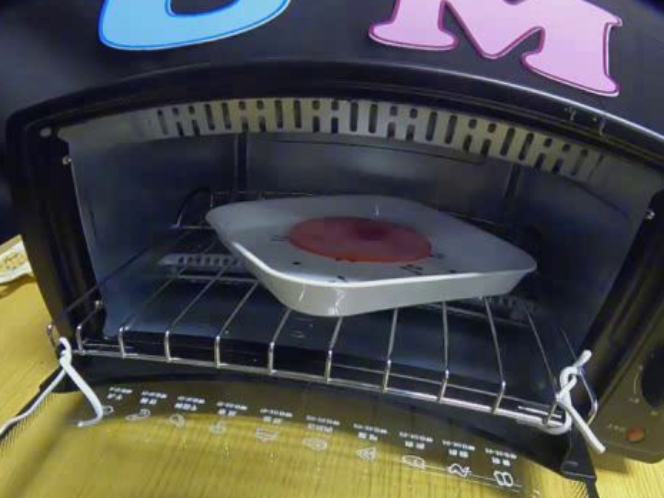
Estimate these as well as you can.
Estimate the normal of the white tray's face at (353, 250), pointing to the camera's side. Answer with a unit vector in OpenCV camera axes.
x=0.10, y=-0.90, z=-0.42
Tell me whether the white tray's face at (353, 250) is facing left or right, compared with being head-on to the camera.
Right.
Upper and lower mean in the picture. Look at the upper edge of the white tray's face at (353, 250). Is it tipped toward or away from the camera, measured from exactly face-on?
Away.
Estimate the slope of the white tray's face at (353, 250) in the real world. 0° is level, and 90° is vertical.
2 degrees.
